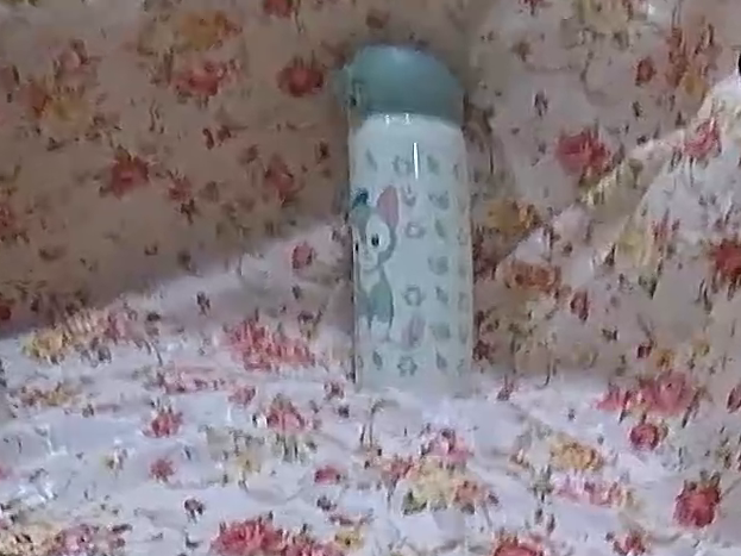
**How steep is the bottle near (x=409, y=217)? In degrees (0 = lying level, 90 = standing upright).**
68 degrees

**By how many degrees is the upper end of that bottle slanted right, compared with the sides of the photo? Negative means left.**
-1

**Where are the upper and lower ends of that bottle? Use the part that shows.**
(x=401, y=46) and (x=407, y=391)

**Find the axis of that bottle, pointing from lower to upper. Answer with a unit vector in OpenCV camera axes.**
x=0.04, y=-1.00, z=0.06

